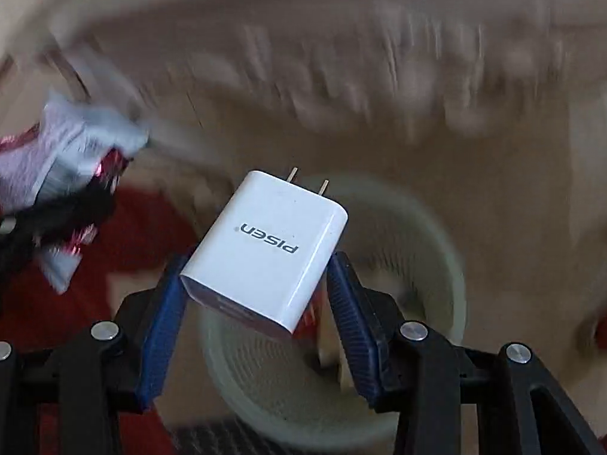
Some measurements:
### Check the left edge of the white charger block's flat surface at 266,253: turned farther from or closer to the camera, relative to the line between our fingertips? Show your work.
Normal (right, down, forward): (0.25, -0.56, -0.79)
Line between the fingertips: (0.99, -0.01, 0.12)
Result: closer

